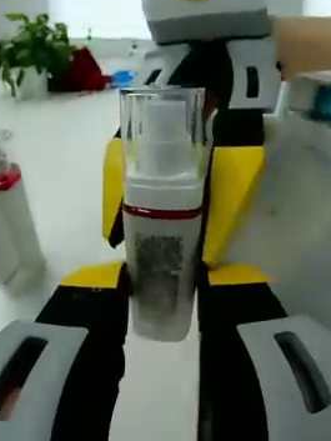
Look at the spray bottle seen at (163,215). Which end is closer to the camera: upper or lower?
Upper.
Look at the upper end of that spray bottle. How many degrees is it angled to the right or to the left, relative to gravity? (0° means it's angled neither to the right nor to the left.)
Left by 7 deg.
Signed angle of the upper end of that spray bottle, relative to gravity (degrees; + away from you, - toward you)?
17
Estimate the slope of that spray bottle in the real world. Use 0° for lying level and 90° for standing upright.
72 deg.
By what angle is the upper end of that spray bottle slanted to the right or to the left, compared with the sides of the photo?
Left by 1 deg.
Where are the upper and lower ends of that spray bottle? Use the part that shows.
(158,88) and (165,340)
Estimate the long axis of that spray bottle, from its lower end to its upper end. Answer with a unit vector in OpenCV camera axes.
(-0.02, -0.92, -0.39)
